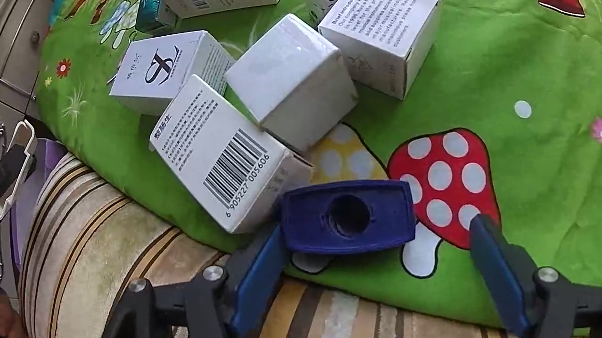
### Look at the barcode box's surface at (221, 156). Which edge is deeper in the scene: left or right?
left

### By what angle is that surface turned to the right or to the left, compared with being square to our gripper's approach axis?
left by 4 degrees

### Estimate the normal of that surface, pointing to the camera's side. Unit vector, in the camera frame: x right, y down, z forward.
[-0.33, -0.18, -0.93]

